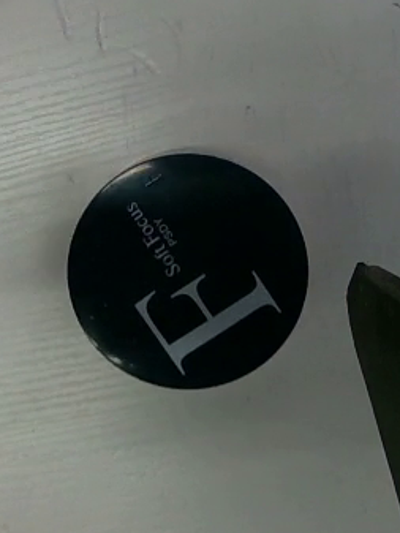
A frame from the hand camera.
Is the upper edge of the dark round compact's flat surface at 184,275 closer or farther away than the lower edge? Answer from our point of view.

closer

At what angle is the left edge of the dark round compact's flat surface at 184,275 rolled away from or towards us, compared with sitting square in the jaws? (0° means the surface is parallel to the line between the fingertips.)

away by 1°

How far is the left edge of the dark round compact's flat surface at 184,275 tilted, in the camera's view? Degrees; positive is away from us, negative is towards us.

0

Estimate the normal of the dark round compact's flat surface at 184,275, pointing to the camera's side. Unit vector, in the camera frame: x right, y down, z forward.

[0.02, 0.23, -0.97]

